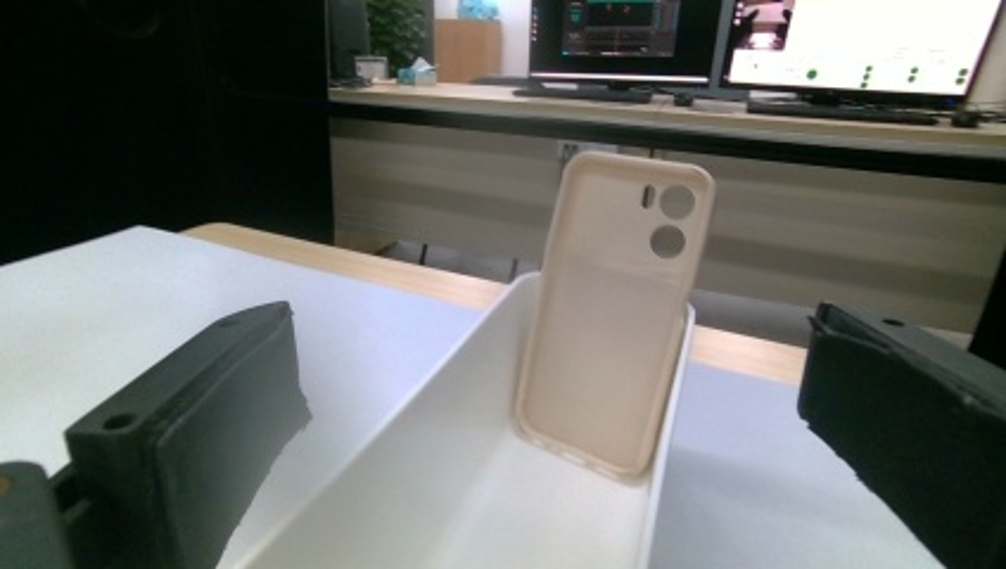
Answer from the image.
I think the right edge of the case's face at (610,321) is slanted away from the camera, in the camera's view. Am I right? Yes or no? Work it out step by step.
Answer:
Normal (right, down, forward): (-0.45, 0.05, -0.89)
Result: No
